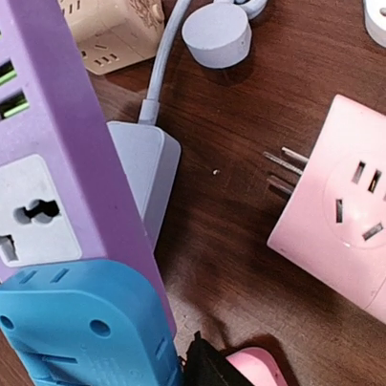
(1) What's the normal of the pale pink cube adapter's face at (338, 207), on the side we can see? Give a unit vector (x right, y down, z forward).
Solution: x=-0.37, y=-0.11, z=-0.92
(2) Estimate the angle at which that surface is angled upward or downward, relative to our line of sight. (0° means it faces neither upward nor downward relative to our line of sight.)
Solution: Up by 4°
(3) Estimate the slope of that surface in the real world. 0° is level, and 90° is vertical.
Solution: 1°
